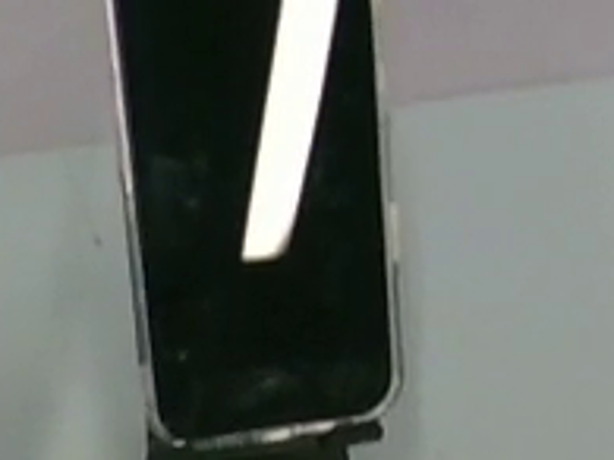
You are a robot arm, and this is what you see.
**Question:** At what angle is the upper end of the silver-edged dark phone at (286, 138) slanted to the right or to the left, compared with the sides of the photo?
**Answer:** 10 degrees to the right

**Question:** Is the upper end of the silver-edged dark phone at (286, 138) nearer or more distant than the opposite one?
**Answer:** more distant

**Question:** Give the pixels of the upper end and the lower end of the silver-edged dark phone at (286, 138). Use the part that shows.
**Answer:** (311, 0) and (262, 264)

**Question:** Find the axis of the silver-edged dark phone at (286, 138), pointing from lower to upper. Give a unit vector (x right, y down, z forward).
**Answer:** [0.14, -0.98, 0.12]

